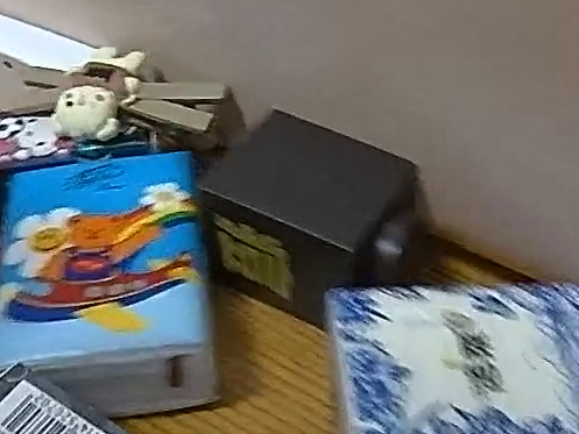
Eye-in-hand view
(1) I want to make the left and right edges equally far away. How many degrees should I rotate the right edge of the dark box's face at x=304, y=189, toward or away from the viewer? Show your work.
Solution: Normal (right, down, forward): (0.01, -0.70, -0.71)
Result: Turn it 2 degrees toward the viewer
